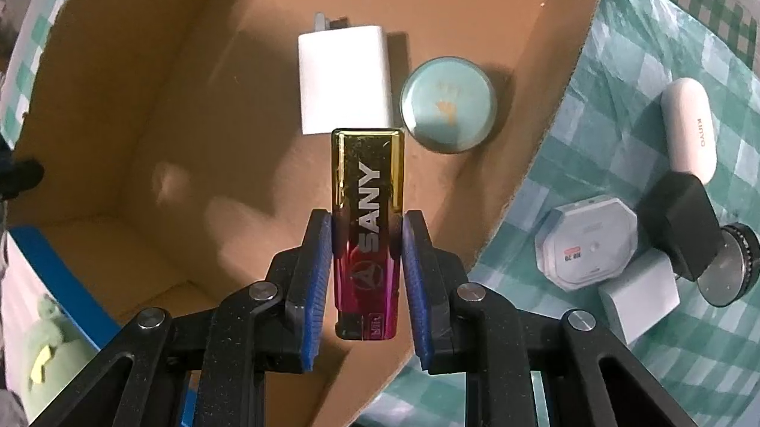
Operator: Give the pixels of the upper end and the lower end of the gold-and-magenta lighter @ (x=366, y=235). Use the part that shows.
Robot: (x=363, y=129) and (x=369, y=340)
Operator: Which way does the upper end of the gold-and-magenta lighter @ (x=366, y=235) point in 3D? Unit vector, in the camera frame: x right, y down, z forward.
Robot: x=-0.02, y=-0.95, z=-0.30
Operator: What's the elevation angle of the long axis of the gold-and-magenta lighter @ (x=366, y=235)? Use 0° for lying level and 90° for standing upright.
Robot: 7 degrees
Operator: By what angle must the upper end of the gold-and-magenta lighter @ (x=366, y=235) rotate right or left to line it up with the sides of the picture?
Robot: turn it right by 1 degree
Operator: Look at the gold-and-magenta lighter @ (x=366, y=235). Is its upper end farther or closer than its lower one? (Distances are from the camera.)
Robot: closer
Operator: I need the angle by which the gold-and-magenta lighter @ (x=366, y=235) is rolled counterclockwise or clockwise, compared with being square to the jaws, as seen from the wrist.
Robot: counterclockwise by 2 degrees
